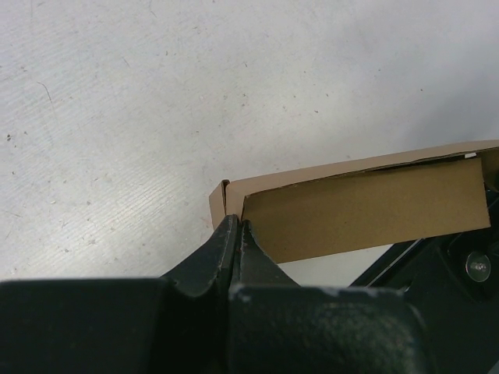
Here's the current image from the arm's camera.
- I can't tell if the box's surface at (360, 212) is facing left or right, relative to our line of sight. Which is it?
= Right
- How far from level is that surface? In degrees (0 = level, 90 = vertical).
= 4 degrees
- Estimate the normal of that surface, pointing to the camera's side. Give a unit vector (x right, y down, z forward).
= x=0.16, y=-0.06, z=-0.98
